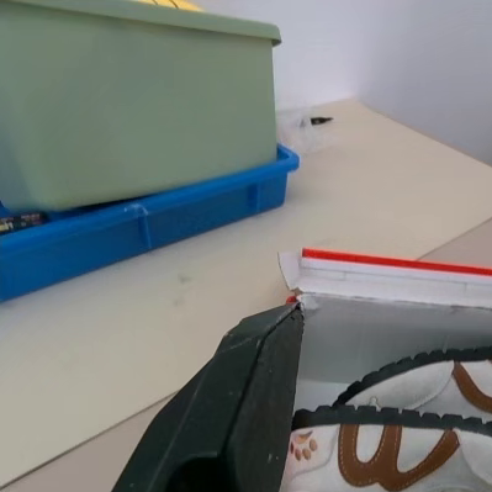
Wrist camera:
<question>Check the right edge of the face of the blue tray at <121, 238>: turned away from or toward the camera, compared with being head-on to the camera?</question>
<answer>away</answer>
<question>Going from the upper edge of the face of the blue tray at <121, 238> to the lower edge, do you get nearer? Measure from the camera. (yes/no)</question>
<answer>no</answer>
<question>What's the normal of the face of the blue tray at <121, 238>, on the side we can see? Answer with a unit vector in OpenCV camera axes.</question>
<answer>x=0.57, y=0.59, z=-0.57</answer>
